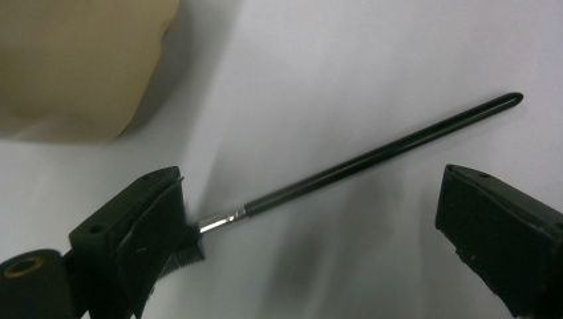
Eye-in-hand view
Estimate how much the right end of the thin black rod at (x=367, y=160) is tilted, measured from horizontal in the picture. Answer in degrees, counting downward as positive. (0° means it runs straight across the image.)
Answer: -23
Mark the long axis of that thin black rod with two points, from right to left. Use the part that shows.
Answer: (x=522, y=95) and (x=245, y=211)
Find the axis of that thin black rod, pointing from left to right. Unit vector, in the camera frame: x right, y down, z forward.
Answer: x=0.92, y=-0.39, z=-0.04
